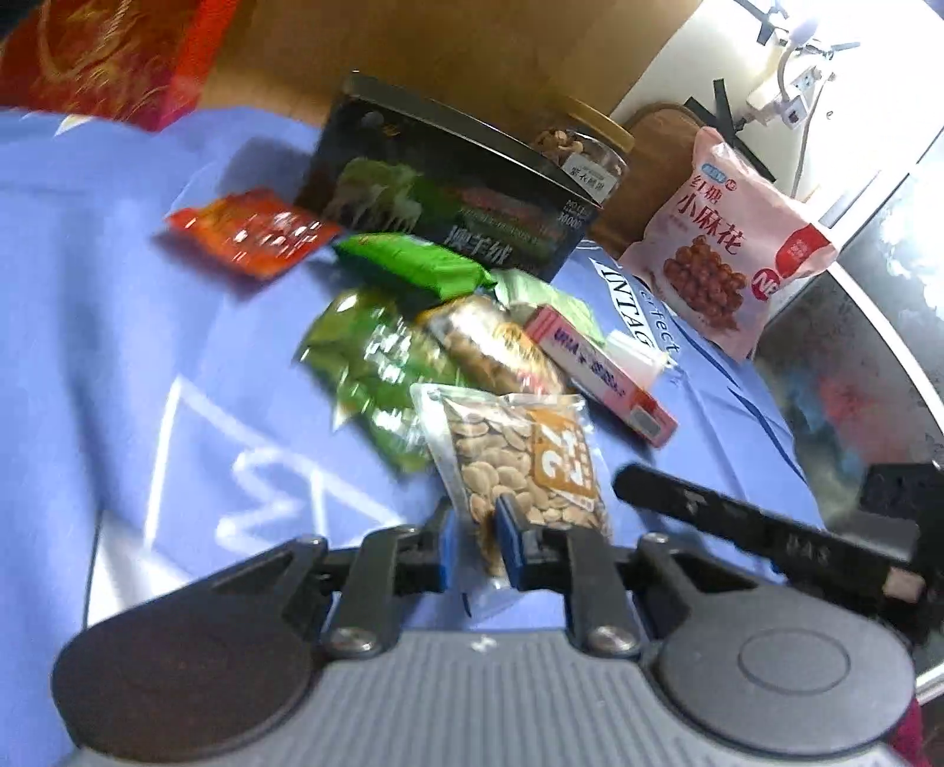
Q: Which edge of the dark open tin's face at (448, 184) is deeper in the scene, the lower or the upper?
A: the lower edge
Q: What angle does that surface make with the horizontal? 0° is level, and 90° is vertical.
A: 83 deg
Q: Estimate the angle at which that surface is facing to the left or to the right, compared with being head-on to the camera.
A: 12 deg to the right
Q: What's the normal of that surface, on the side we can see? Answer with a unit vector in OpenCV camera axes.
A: x=0.23, y=0.71, z=-0.67
